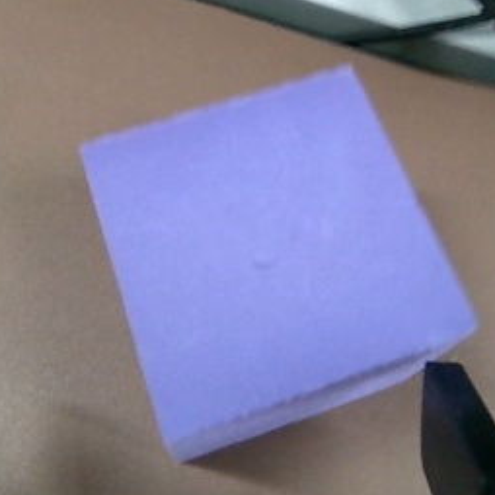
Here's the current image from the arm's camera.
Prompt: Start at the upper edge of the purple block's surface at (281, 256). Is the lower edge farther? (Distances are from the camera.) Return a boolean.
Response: false

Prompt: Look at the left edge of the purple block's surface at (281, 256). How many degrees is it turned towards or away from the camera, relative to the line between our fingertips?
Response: towards by 2°

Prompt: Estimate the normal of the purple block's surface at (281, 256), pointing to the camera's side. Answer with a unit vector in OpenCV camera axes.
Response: x=0.03, y=-0.30, z=-0.95

